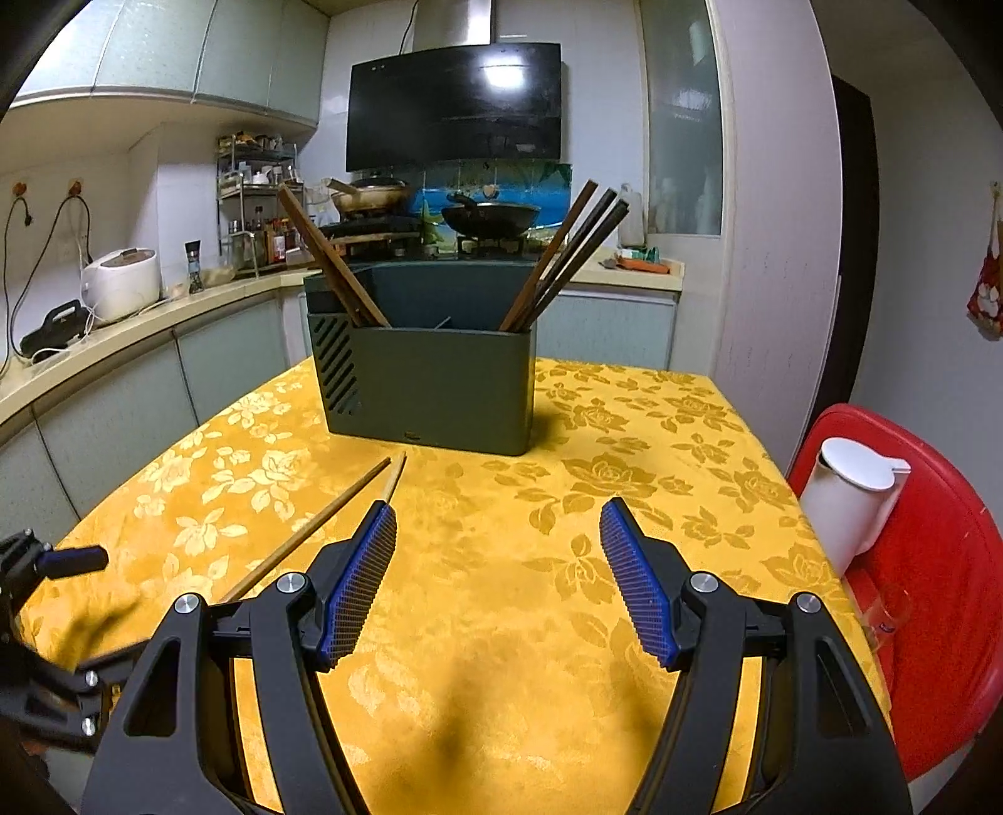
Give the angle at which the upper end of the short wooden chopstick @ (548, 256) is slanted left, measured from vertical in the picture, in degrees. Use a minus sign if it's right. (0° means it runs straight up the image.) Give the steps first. Ends: upper (593, 180); lower (503, 332)
Result: -31
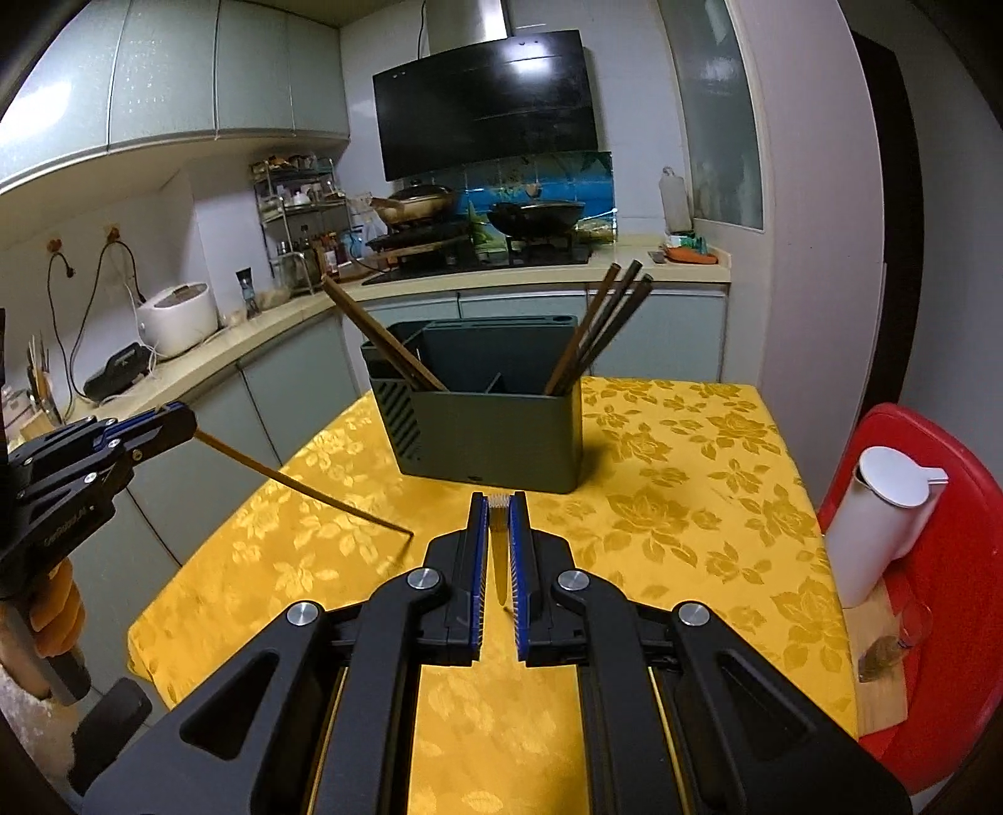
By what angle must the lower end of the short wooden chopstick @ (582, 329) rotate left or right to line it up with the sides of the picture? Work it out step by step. Ends: lower (546, 395); upper (616, 263)
Result: Turn it right by 28 deg
